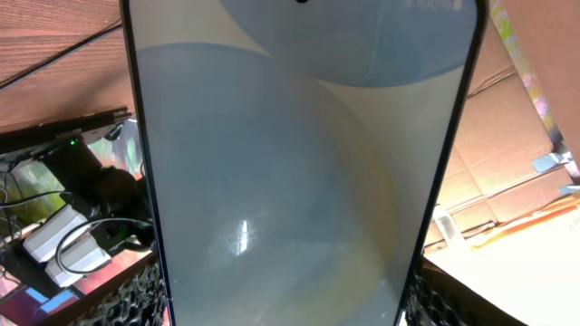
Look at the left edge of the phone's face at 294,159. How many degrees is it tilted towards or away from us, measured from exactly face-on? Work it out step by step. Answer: Normal (right, down, forward): [0.00, 0.32, -0.95]
Result: 1 degree towards
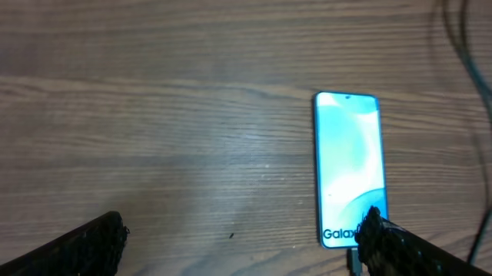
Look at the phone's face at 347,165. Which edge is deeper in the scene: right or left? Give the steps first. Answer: Normal (right, down, forward): [0.18, -0.16, -0.97]
Result: right
